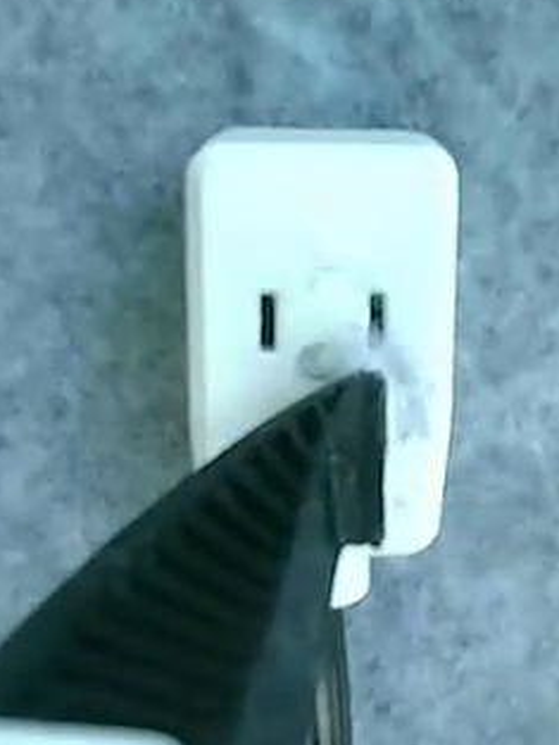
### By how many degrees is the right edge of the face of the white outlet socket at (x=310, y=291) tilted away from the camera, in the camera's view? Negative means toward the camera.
-2

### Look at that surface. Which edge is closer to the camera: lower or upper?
upper

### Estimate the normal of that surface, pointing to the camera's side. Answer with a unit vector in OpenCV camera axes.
[-0.06, 0.36, -0.93]

